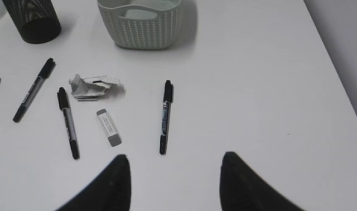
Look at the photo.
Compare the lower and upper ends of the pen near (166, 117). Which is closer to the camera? The lower end.
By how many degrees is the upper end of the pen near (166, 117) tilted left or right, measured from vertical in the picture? 6 degrees right.
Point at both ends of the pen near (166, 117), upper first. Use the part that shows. (170, 80) and (162, 154)
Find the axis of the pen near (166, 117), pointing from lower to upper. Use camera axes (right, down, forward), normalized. (0.06, -0.76, 0.65)
